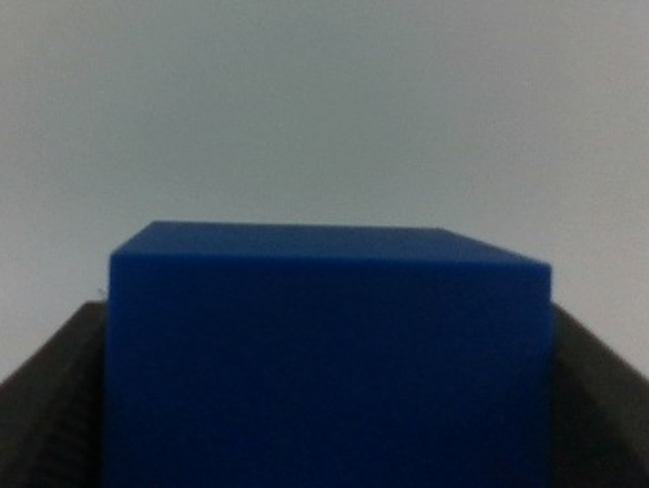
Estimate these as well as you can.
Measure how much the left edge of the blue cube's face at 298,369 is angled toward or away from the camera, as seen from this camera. 6° toward
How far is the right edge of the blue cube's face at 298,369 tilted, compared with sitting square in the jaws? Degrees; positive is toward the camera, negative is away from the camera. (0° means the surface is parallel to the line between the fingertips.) -4
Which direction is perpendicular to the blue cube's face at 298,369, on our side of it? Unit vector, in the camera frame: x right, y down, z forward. (0.14, 0.00, -0.99)
